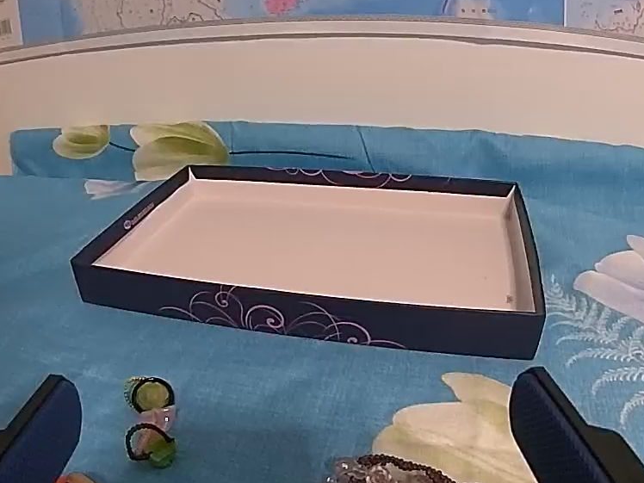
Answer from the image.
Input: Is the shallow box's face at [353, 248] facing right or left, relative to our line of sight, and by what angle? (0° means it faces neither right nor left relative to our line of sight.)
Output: 0°
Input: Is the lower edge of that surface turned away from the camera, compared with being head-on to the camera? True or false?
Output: False
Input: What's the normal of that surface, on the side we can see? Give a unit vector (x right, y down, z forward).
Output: x=-0.03, y=-0.87, z=-0.50
